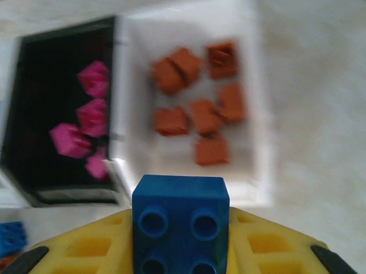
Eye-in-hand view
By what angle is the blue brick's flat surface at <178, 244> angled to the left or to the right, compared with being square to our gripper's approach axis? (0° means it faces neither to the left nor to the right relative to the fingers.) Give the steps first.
Normal (right, down, forward): x=-0.04, y=0.08, z=-1.00
Fingers: x=-0.04, y=-0.45, z=0.89
Result: 5° to the left

